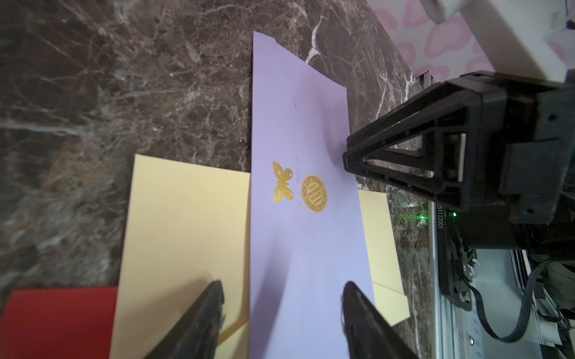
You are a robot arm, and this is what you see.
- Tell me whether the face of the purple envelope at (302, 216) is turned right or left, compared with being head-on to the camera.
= right
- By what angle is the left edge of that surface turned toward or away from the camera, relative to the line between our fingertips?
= 36° toward the camera
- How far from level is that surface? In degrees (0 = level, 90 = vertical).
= 1°
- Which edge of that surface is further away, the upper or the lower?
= the upper edge
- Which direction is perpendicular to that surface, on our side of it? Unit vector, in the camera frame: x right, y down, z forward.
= [0.61, -0.24, -0.76]
